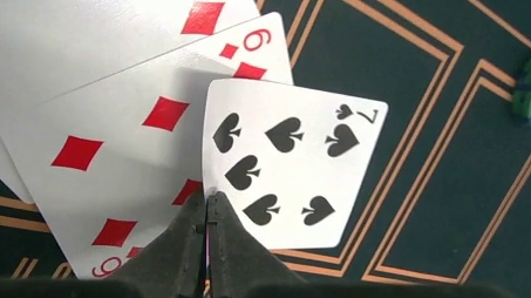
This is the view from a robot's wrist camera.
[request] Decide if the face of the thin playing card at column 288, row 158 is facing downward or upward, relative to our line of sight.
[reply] Down
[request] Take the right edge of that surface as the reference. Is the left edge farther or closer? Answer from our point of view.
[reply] Closer
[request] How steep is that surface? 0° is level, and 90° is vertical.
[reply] 1 degree
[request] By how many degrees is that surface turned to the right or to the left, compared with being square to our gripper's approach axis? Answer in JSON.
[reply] {"direction": "right", "degrees": 27}
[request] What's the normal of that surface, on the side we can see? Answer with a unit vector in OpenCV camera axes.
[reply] [0.51, 0.37, -0.78]
